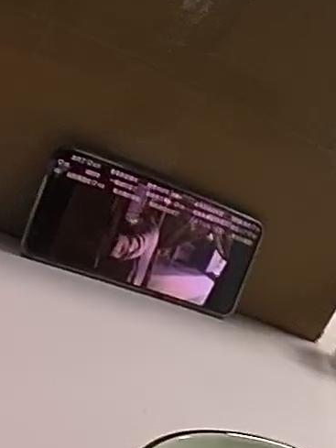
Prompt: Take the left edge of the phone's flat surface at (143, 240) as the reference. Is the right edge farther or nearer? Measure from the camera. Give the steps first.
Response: Normal (right, down, forward): [0.35, 0.09, -0.93]
Result: Farther

